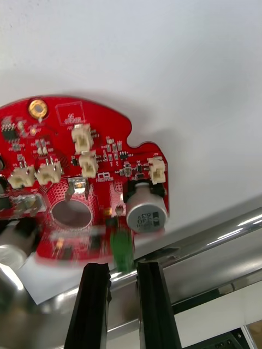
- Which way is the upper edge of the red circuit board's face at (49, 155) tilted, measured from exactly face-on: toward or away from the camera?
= toward the camera
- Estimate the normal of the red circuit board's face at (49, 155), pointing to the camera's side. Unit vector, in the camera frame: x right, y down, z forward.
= x=0.20, y=0.55, z=-0.81
